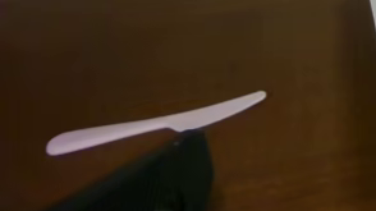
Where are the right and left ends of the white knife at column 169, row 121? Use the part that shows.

column 266, row 102 and column 46, row 146

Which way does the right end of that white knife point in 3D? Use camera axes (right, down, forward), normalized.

(0.90, -0.15, -0.41)

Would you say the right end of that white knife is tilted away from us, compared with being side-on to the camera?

No

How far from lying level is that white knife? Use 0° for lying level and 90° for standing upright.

1 degree

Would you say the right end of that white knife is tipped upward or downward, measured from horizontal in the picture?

Up

